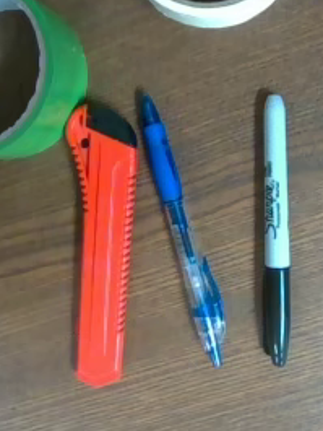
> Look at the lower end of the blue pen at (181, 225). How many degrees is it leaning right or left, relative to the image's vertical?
17 deg right
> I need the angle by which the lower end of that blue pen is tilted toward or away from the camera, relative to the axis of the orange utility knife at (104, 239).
3 deg toward
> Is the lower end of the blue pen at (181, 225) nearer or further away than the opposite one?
further away
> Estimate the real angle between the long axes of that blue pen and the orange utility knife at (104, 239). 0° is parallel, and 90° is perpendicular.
18 deg
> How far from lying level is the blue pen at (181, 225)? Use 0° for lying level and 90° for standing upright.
3 deg
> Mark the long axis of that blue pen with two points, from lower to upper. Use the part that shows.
(223, 364) and (141, 95)
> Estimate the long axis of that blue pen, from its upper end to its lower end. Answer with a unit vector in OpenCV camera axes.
[0.30, 0.95, 0.12]
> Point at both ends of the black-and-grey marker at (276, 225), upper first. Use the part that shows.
(274, 95) and (278, 365)
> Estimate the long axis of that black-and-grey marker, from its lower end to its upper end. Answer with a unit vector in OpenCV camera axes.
[-0.02, -0.99, -0.13]
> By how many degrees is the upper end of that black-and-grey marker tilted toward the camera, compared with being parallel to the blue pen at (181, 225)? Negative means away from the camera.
-3
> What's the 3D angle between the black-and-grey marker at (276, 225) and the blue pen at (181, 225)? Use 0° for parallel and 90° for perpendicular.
16 deg
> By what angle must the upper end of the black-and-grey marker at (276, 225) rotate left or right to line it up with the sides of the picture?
turn it 1 deg right
